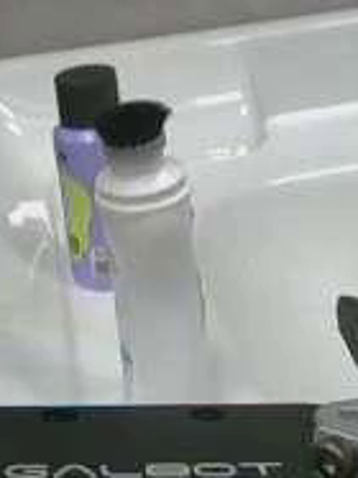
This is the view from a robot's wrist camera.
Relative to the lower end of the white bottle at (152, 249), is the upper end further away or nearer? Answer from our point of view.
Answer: nearer
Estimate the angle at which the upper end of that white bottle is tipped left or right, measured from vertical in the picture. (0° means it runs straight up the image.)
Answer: left by 7°
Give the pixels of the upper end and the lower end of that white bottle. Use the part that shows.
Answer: (134, 101) and (171, 404)
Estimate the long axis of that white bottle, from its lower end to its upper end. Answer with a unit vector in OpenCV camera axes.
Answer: (-0.10, -0.90, -0.42)
